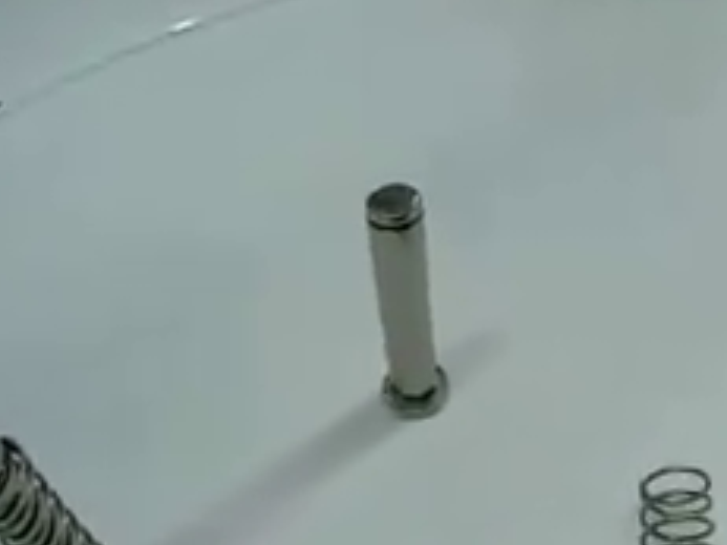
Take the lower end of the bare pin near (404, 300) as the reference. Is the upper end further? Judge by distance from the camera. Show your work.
Ends: upper (393, 183); lower (420, 416)
Axis, lower to upper (right, down, forward): x=-0.12, y=-0.75, z=-0.65
Result: no
